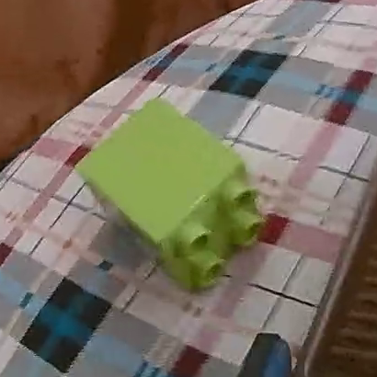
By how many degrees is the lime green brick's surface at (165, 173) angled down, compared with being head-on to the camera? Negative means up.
-37

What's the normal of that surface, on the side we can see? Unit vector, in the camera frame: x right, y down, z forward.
(-0.30, -0.55, -0.78)

